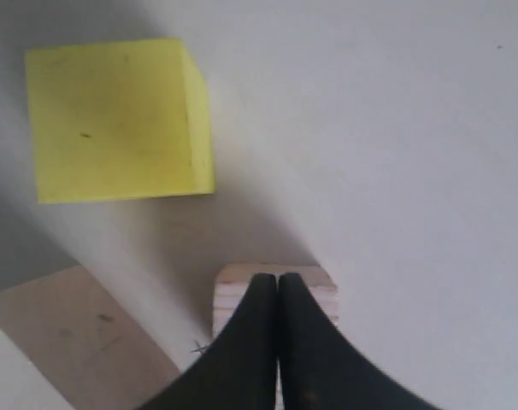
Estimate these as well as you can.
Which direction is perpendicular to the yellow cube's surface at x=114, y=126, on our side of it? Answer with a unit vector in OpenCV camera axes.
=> x=-0.05, y=0.00, z=-1.00
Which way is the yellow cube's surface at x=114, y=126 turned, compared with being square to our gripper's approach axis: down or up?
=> Up
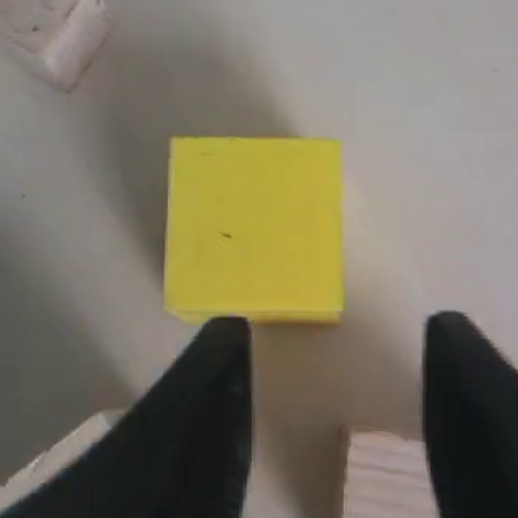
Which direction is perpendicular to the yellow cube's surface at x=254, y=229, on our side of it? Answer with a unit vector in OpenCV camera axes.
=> x=-0.08, y=-0.18, z=-0.98
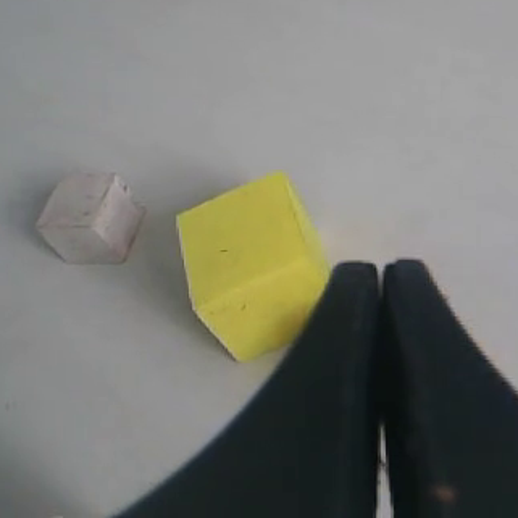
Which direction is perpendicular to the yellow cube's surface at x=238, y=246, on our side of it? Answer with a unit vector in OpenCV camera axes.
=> x=-0.38, y=-0.50, z=-0.78
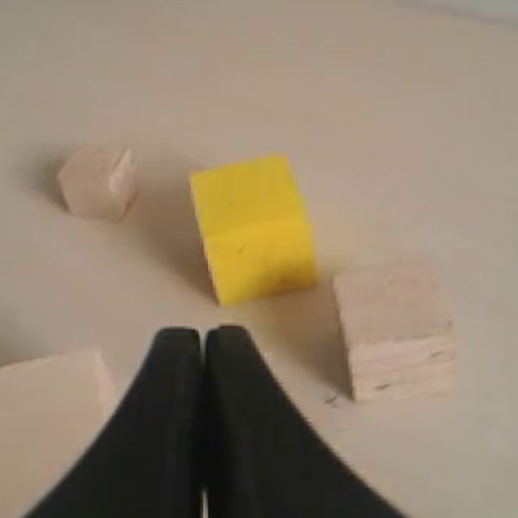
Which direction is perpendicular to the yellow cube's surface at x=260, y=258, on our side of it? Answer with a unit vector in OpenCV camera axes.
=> x=0.20, y=0.72, z=-0.67
